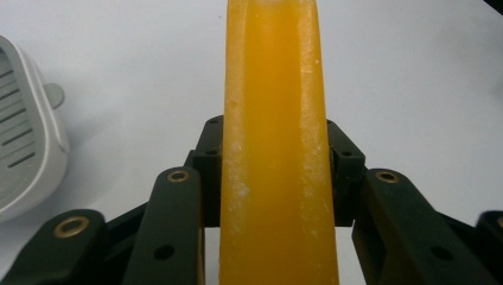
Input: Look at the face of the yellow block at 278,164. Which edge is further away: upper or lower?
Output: Upper.
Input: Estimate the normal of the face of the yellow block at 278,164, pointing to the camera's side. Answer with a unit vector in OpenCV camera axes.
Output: x=-0.01, y=-0.26, z=-0.97
